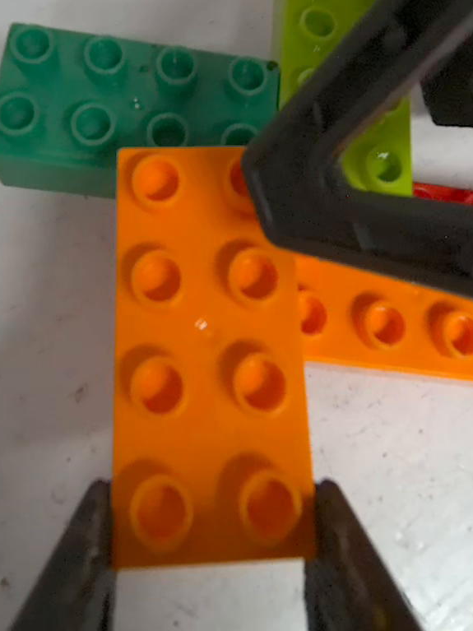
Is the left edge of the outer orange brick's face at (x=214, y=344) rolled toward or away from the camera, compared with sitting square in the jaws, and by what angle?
2 deg toward the camera
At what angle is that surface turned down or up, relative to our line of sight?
4 deg up
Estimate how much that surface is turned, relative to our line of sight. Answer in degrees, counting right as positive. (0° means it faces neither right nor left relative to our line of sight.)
2
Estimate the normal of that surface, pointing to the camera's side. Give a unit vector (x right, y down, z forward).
x=0.08, y=-0.12, z=-0.99
